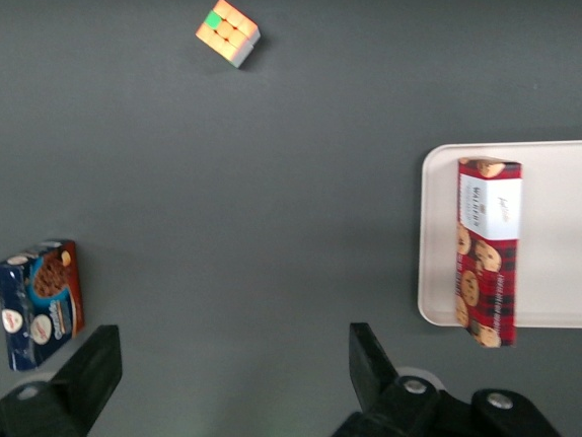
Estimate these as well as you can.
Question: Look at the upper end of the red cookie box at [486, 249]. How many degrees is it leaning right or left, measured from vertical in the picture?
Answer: 2° right

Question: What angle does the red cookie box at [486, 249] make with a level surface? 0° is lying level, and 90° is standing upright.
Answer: 2°

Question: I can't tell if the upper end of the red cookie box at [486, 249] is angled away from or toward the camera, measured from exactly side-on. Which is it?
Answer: Toward the camera

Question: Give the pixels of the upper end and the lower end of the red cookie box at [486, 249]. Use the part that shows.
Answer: [489, 157] and [482, 346]

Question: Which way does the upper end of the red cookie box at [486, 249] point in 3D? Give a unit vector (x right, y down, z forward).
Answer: x=-0.04, y=-0.98, z=-0.20

